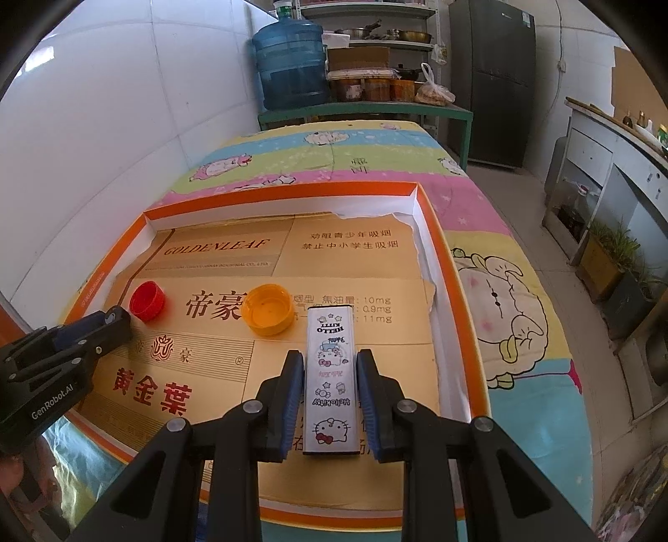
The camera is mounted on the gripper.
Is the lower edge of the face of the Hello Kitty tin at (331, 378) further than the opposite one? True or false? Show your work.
Normal (right, down, forward): x=-0.05, y=-0.67, z=-0.74
Result: False
